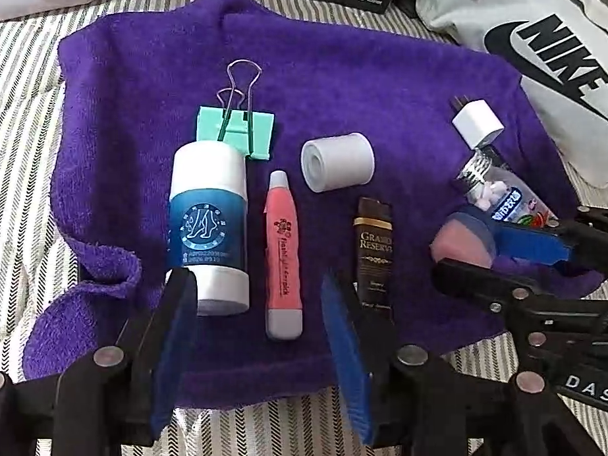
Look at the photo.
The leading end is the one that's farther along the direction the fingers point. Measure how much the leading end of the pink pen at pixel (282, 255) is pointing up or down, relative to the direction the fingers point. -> Up by 44°
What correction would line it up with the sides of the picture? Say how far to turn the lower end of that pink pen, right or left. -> Turn it left by 3°
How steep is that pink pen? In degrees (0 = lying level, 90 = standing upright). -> 0°
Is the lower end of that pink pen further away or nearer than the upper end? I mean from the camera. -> Nearer
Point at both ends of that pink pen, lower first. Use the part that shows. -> (286, 339) and (278, 170)
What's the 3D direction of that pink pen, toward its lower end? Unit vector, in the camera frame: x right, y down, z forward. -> [0.07, 0.92, -0.39]
